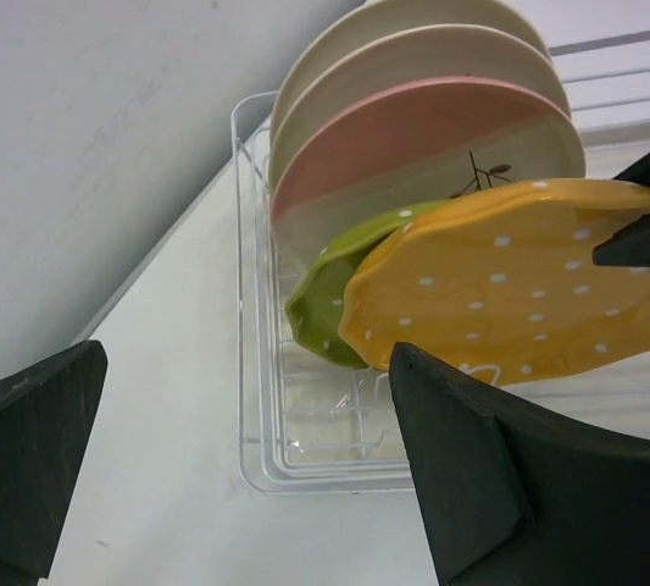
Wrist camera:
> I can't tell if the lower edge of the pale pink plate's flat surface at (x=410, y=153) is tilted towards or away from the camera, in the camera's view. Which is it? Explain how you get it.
Normal (right, down, forward): x=0.05, y=0.83, z=-0.55
Result: away from the camera
